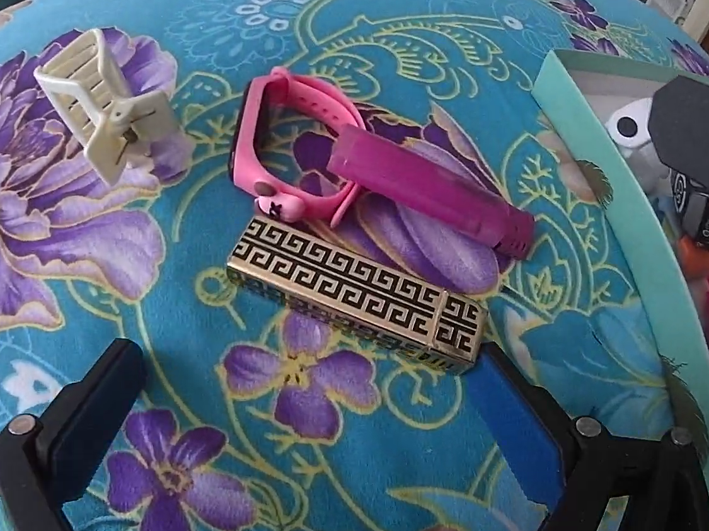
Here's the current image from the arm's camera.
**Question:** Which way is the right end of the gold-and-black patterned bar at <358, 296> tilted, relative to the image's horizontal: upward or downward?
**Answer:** Down.

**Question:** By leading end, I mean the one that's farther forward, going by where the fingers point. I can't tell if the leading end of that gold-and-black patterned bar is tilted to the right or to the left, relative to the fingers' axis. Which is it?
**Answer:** Left.

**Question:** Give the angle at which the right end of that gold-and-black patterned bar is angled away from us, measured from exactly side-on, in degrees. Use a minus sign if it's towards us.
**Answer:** -1

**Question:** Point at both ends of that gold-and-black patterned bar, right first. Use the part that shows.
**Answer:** <480, 348> and <236, 240>

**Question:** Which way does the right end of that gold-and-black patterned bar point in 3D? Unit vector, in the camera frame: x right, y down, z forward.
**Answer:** x=0.91, y=0.40, z=-0.05

